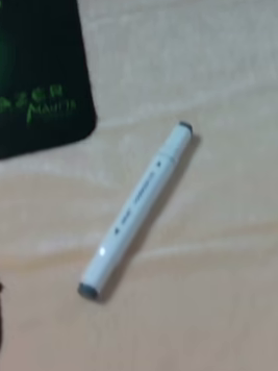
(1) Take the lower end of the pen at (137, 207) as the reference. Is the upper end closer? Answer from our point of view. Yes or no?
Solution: no
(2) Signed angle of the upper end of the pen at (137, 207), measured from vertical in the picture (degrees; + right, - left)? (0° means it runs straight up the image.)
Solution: 31
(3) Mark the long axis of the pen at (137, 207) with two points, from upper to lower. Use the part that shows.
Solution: (188, 123) and (83, 296)
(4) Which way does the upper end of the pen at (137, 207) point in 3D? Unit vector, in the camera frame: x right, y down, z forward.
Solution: x=0.47, y=-0.77, z=0.43
